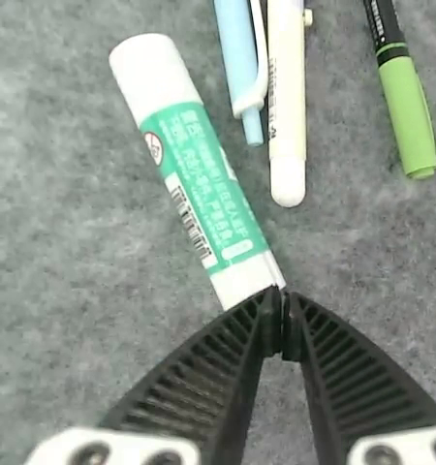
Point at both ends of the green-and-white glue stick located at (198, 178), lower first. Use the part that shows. (256, 300) and (131, 37)
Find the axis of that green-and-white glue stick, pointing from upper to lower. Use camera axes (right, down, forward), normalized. x=0.41, y=0.90, z=-0.12
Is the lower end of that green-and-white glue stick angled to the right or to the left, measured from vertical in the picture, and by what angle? 25 degrees right.
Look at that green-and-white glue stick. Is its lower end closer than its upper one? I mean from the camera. Yes.
